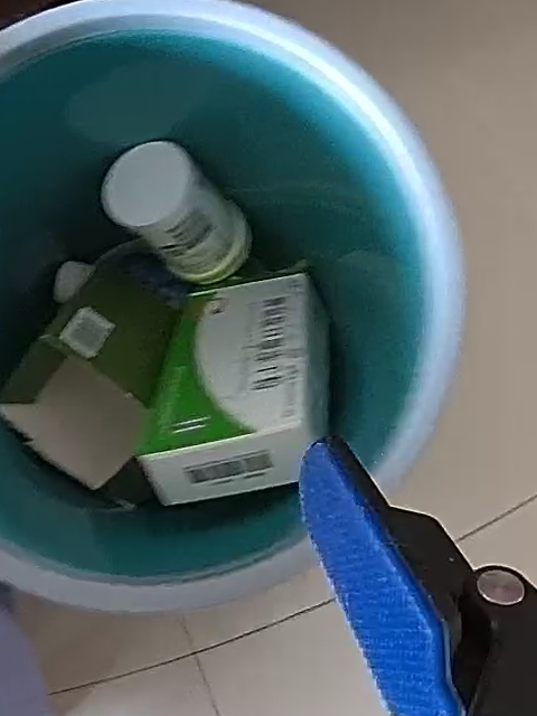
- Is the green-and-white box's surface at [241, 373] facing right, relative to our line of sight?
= No.
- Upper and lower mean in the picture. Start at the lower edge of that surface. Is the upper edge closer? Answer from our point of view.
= No.
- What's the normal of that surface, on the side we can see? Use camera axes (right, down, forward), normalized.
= [-0.27, -0.82, -0.51]
